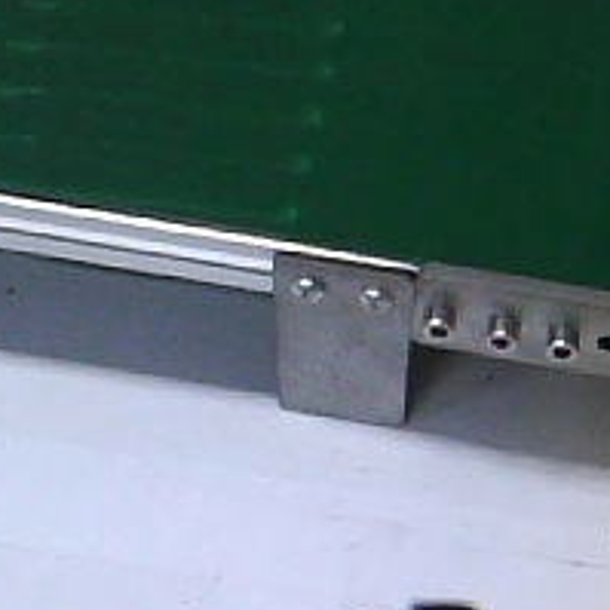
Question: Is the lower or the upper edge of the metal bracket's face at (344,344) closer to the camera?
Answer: the upper edge

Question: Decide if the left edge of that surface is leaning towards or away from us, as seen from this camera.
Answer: away from us

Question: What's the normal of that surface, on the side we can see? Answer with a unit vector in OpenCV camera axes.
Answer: x=-0.20, y=0.82, z=-0.53

